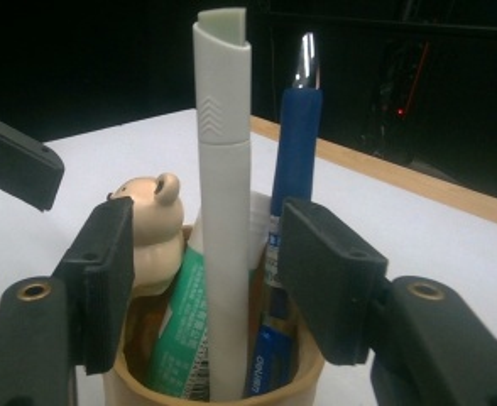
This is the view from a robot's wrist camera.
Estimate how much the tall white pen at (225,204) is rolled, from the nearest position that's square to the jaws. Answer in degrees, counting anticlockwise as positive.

5

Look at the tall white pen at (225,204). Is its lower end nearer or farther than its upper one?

Farther.

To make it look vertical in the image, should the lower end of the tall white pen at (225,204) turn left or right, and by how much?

Turn it 1 degree left.

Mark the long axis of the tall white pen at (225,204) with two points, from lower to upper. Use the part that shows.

(229,401) and (220,8)

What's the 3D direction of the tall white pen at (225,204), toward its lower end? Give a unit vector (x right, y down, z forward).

[-0.01, 0.91, 0.42]

